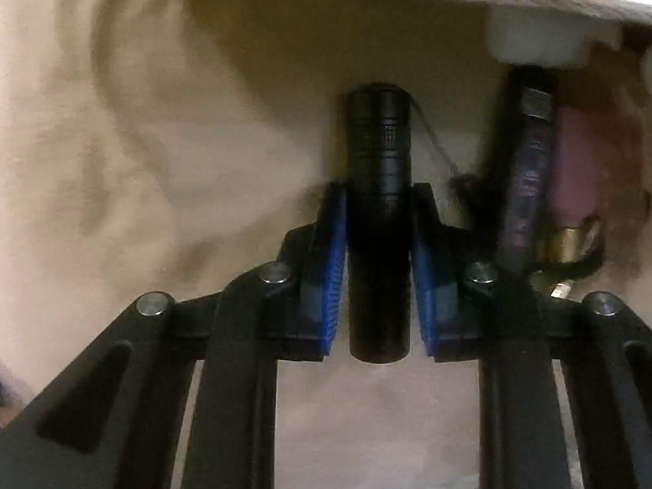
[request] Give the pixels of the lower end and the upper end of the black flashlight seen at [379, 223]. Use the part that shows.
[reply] [382, 363] and [375, 82]
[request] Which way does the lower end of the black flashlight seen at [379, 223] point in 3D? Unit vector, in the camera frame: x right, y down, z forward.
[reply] [0.01, 0.99, 0.12]
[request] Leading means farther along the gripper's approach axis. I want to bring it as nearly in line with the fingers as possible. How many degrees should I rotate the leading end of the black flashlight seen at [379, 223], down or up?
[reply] Turn it down by 59 degrees
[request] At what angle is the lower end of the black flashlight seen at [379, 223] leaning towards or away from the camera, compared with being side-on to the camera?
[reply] Away by 4 degrees
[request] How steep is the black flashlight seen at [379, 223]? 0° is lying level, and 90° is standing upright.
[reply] 11 degrees
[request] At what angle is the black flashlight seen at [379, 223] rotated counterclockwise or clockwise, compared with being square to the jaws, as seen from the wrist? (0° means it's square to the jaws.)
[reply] Counterclockwise by 2 degrees
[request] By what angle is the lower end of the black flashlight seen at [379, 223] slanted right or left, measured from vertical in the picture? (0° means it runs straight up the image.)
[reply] Right by 1 degree
